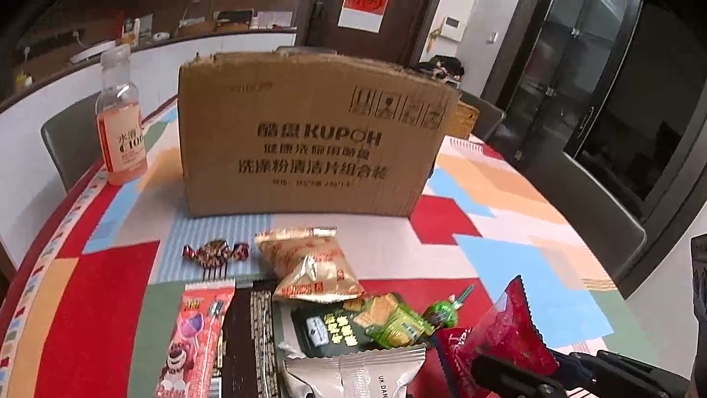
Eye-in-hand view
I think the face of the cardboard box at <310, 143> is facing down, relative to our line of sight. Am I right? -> Yes
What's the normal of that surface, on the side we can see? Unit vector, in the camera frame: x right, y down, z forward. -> x=0.19, y=0.55, z=-0.81
